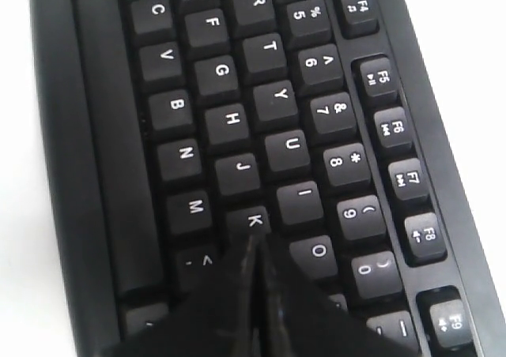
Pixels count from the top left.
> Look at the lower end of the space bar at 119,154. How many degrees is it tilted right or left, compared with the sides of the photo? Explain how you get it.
Ends: lower 138,292; upper 98,6
Result: 8° right
